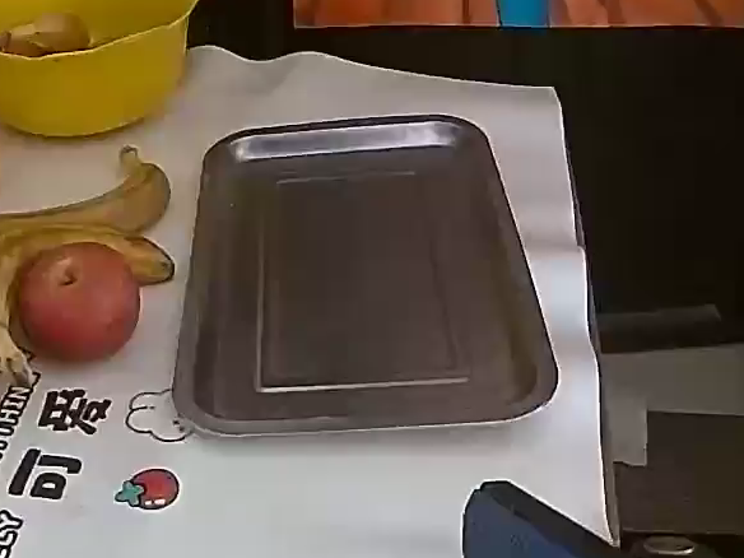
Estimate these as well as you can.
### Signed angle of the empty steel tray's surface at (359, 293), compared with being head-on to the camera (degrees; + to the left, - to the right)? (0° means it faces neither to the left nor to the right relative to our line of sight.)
1

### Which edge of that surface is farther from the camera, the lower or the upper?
upper

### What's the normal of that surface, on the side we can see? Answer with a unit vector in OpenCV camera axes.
[-0.01, -0.77, -0.63]

